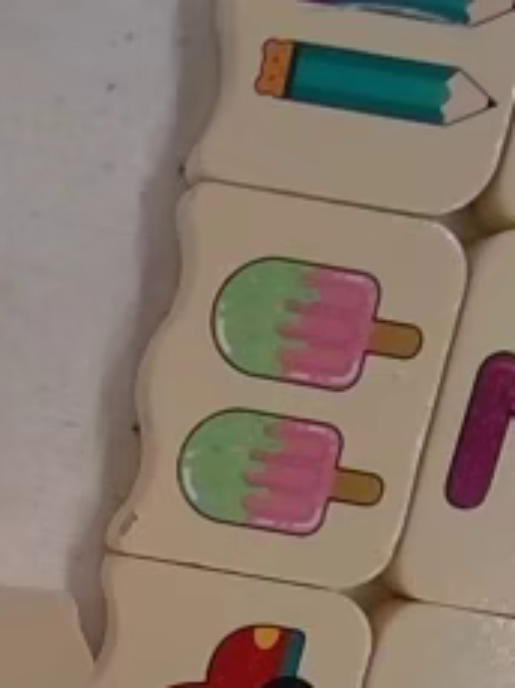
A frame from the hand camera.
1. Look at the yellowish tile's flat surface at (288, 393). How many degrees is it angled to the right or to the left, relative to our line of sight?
Right by 21 deg.
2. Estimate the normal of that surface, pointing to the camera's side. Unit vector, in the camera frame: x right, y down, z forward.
(0.34, -0.08, -0.94)
